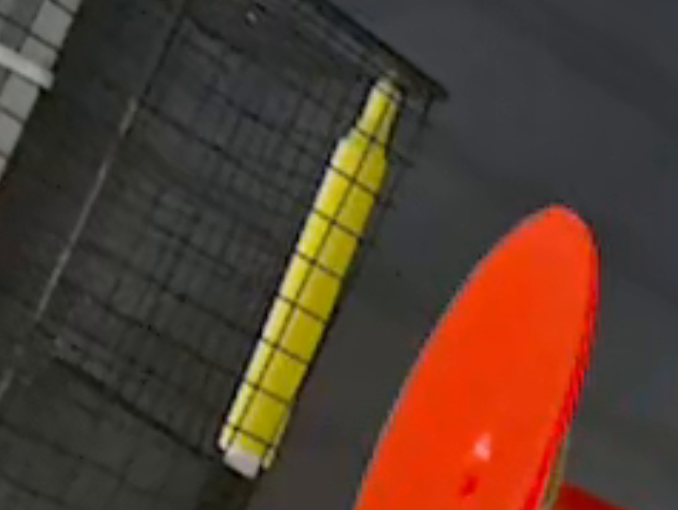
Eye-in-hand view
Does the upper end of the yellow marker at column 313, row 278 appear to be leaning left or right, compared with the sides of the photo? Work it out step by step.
Ends: upper column 393, row 82; lower column 234, row 471
Result: right

